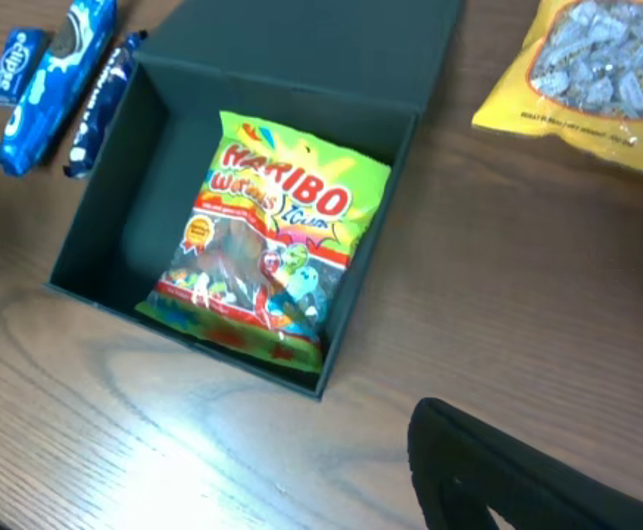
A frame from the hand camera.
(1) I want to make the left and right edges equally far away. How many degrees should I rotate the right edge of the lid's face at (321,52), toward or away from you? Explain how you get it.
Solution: Normal (right, down, forward): x=0.12, y=-0.58, z=-0.80
Result: Turn it toward me by 8 deg.
